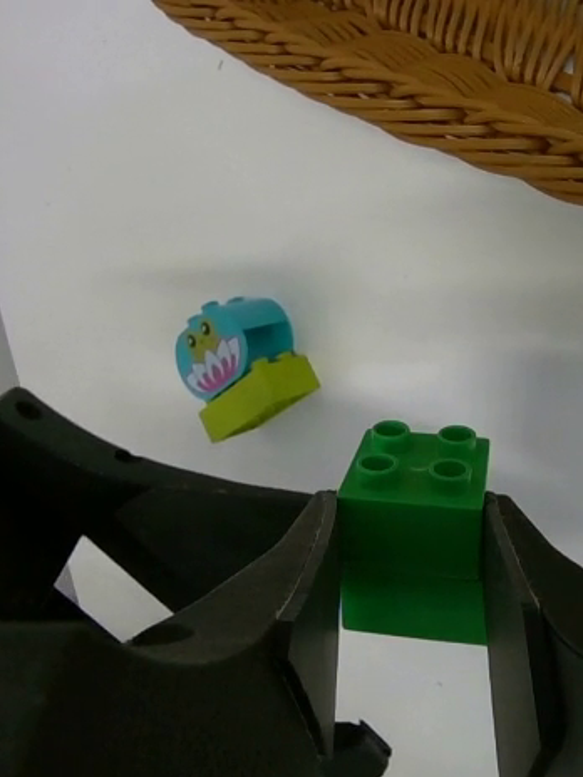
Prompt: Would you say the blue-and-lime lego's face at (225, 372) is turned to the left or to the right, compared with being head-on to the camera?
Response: Left.

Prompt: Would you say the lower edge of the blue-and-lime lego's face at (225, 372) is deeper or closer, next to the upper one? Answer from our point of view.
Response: Deeper.

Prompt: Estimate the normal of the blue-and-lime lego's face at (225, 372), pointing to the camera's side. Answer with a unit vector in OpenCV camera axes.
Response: (-0.72, 0.23, -0.66)

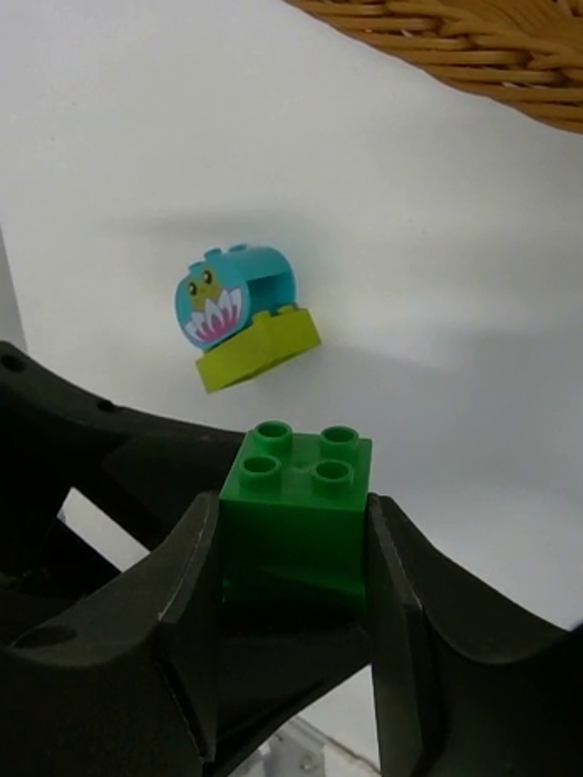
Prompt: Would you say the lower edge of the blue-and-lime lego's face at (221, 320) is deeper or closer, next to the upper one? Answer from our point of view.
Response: Deeper.

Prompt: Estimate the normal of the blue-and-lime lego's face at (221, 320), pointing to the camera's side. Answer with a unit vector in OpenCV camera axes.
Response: (-0.70, 0.26, -0.66)

